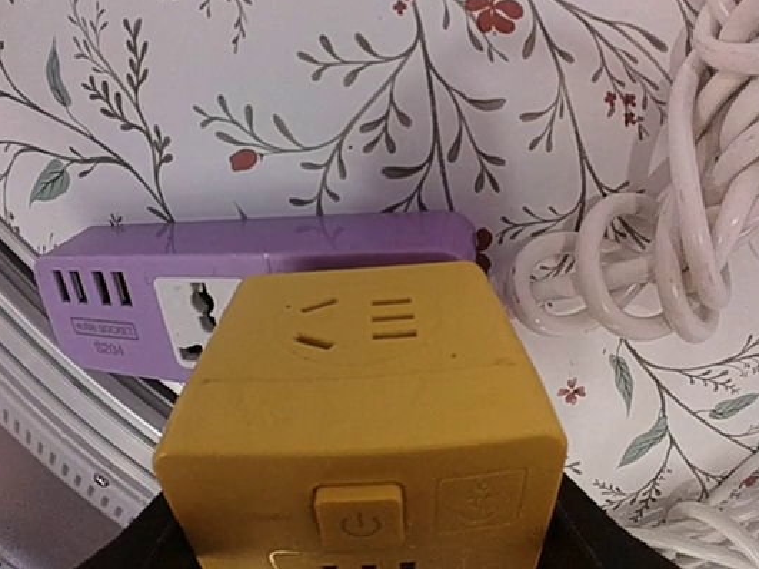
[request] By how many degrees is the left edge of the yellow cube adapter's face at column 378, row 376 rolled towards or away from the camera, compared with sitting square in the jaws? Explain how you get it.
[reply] Normal (right, down, forward): (-0.06, -0.88, -0.47)
Line between the fingertips: (1.00, -0.02, 0.02)
Result: Away from the camera by 3°
